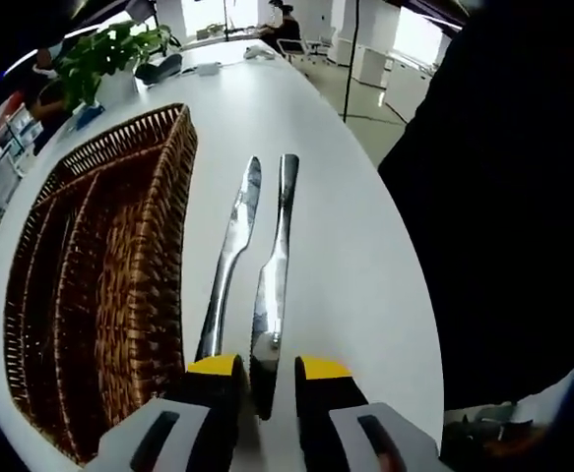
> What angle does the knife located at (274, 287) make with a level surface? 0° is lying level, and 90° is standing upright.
0°.
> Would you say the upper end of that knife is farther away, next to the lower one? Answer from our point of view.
Yes.
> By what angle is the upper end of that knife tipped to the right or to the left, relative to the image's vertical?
8° to the right.
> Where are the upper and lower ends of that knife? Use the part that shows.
(290, 154) and (255, 418)
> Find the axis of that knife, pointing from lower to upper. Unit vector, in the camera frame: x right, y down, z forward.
(0.09, -0.86, 0.50)
